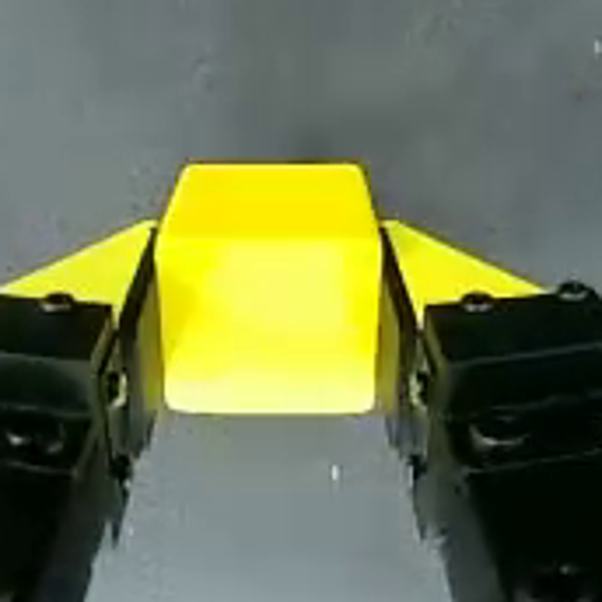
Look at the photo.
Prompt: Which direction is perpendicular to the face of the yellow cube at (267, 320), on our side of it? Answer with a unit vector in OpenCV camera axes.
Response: [0.01, 0.45, -0.89]

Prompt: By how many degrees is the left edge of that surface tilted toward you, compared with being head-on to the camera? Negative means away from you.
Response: -2

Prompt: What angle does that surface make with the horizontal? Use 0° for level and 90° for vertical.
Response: 5°.

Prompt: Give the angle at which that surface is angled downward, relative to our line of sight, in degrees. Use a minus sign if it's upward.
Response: 28

